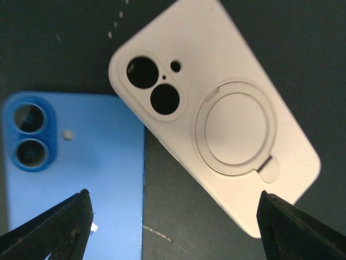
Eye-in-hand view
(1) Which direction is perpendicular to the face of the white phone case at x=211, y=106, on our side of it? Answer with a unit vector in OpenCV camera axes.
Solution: x=0.32, y=0.10, z=-0.94
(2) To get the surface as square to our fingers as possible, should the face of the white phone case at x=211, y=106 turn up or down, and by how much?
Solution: turn it down by 19°
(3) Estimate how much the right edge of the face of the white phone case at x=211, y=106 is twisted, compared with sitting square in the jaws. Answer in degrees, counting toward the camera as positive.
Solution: -19
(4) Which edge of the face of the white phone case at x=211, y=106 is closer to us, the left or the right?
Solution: the left edge
